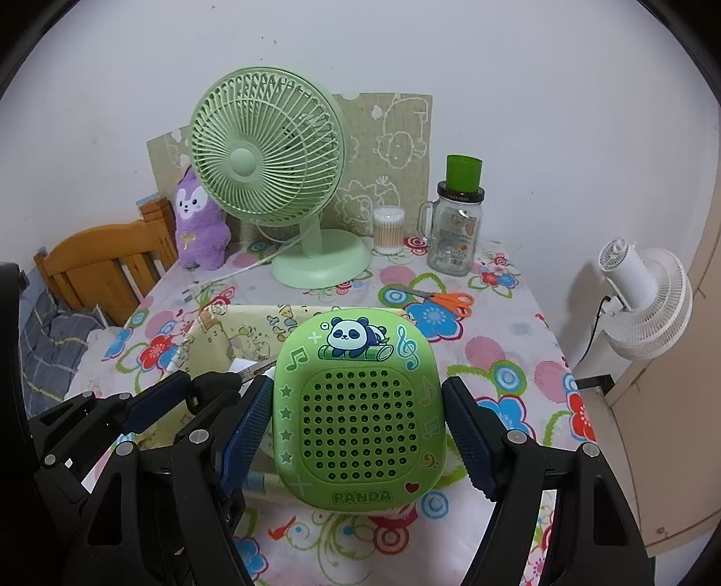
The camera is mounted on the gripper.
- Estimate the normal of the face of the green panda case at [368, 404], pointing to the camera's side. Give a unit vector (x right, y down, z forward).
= x=0.02, y=-0.55, z=-0.83
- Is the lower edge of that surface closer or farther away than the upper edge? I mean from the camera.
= closer
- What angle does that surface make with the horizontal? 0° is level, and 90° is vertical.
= 18 degrees
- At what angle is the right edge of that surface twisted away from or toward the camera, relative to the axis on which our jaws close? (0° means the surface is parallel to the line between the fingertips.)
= away from the camera by 1 degree
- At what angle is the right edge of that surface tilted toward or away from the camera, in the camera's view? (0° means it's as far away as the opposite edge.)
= away from the camera by 3 degrees
